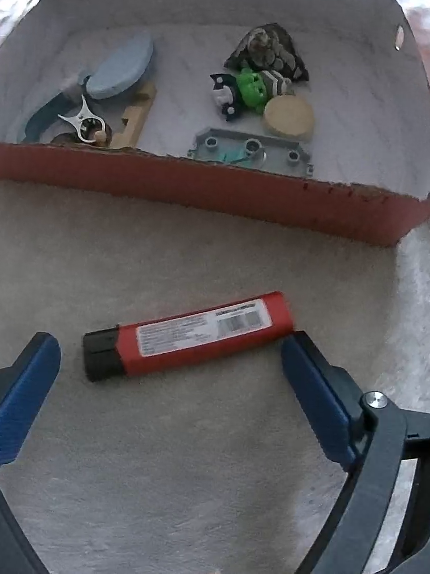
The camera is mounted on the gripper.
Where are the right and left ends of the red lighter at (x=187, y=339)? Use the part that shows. (x=290, y=312) and (x=82, y=359)
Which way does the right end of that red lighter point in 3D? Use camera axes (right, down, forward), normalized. (0.96, -0.22, 0.15)
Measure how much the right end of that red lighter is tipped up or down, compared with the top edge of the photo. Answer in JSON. {"direction": "up", "degrees": 13}
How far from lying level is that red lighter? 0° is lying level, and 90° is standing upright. 0 degrees.
